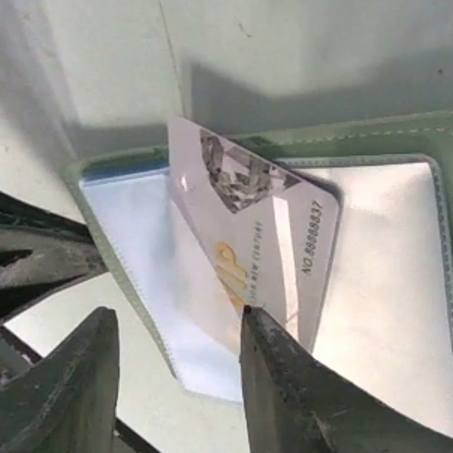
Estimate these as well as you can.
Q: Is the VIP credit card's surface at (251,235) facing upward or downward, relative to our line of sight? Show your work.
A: Normal (right, down, forward): x=-0.61, y=0.48, z=-0.62
Result: downward
